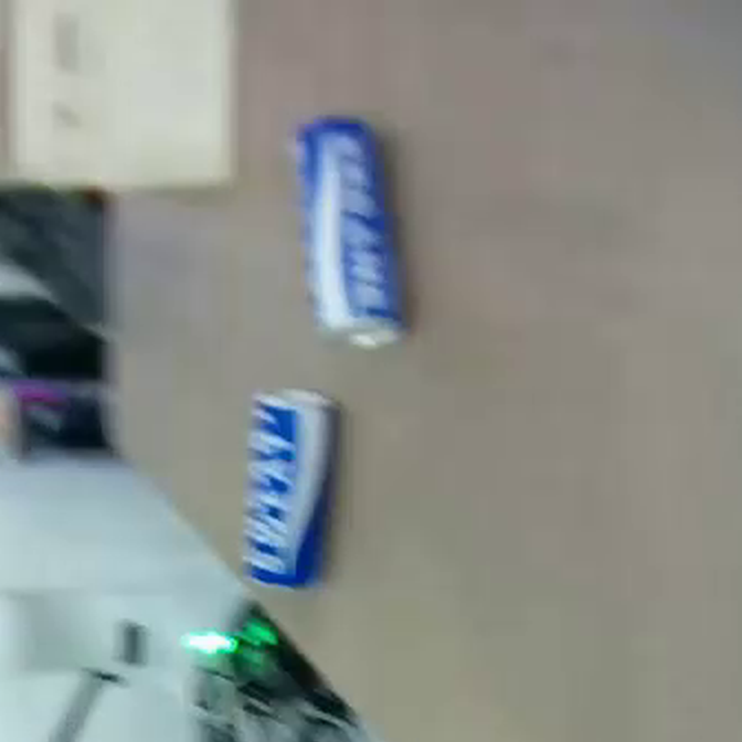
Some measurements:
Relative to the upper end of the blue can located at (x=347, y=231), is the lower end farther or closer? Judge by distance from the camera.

closer

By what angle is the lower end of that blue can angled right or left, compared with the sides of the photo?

8 degrees right

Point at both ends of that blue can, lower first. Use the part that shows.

(x=360, y=345) and (x=330, y=117)

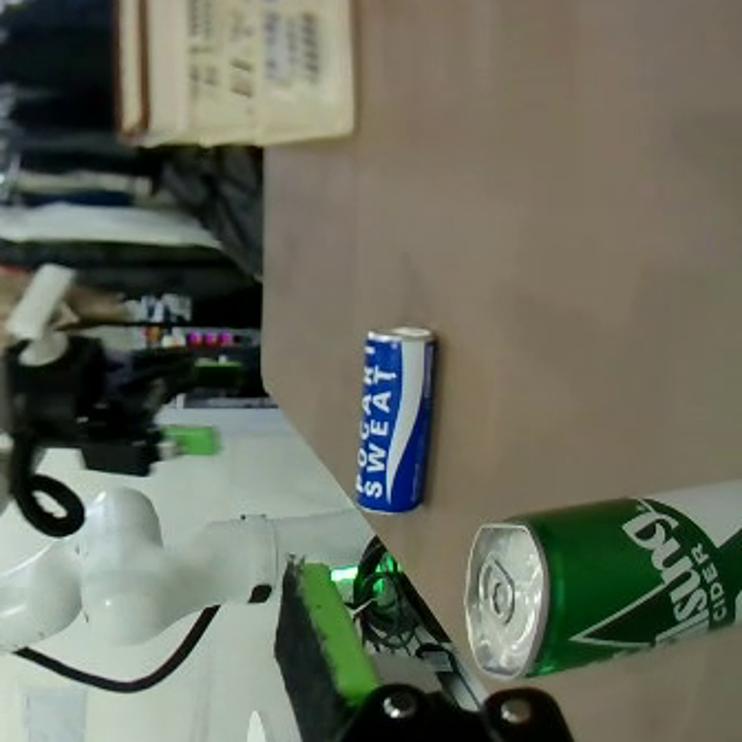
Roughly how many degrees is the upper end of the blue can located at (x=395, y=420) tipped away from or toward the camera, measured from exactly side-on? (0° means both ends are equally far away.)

10 degrees toward

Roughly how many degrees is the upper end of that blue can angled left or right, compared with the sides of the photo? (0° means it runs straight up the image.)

6 degrees right

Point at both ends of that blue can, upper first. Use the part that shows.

(x=403, y=327) and (x=384, y=512)

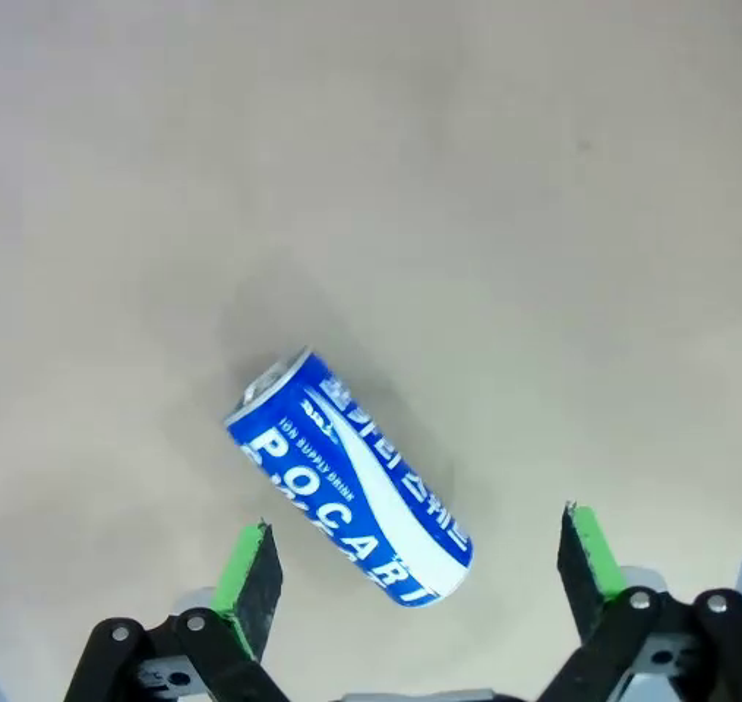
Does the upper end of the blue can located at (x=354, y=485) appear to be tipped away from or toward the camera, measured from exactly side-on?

toward

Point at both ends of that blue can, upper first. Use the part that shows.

(x=262, y=374) and (x=451, y=592)

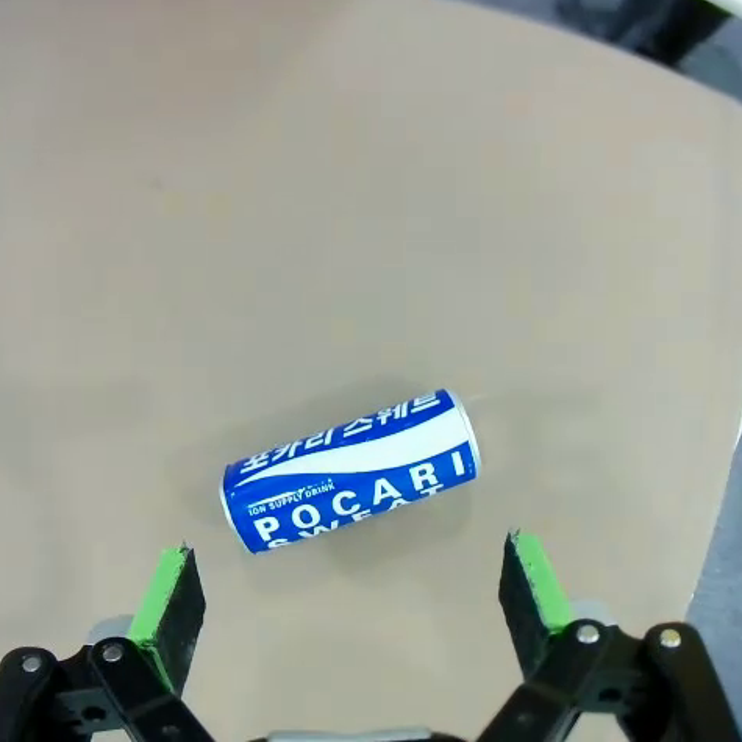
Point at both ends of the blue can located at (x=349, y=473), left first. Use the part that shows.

(x=227, y=518) and (x=470, y=425)

